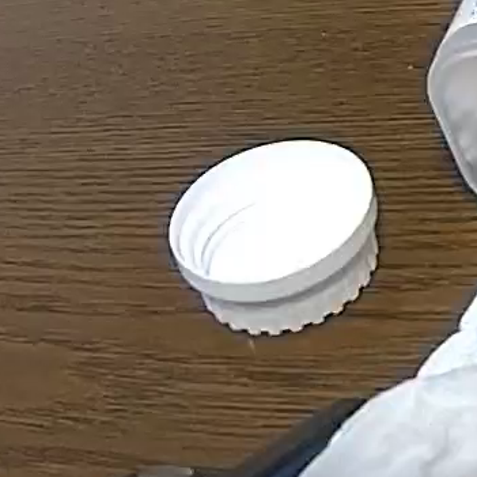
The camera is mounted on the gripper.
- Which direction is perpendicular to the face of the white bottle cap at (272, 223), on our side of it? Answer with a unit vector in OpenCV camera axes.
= (-0.28, -0.72, -0.64)
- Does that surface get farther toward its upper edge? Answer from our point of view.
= yes
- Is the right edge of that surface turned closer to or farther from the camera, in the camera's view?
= closer
